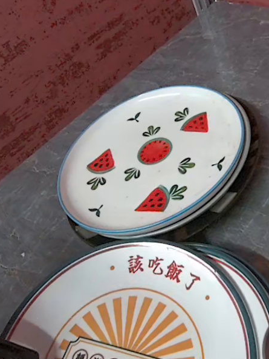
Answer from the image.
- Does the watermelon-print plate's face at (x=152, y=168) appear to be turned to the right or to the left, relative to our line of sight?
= Left.
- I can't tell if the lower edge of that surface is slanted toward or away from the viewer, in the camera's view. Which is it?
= Toward.
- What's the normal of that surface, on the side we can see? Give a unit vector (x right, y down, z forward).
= (-0.38, -0.67, -0.64)
